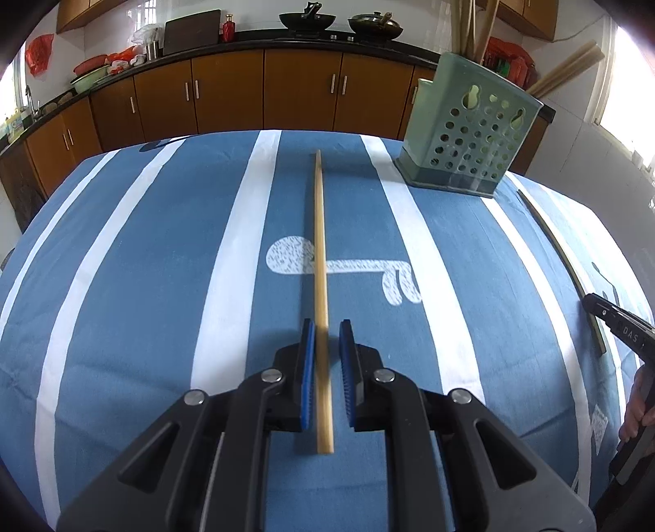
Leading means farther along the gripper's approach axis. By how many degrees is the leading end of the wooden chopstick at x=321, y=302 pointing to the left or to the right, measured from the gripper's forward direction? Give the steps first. Ends: upper x=318, y=150; lower x=325, y=453
Axis, lower to upper (right, down, forward): x=-0.03, y=-0.77, z=0.63
Fingers: x=-0.01, y=-0.26, z=0.97
Result: Left by 2°
